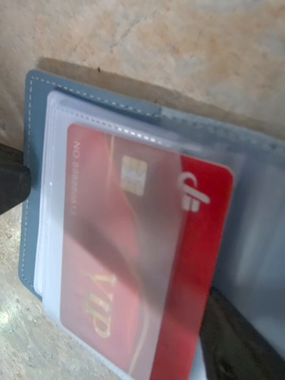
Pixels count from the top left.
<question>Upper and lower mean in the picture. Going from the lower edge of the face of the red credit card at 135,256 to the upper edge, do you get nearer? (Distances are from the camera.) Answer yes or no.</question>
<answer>Yes.</answer>
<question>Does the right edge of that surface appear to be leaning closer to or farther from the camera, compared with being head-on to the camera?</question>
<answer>Closer.</answer>
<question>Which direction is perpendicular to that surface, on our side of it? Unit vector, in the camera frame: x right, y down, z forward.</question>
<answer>[-0.40, 0.34, -0.85]</answer>
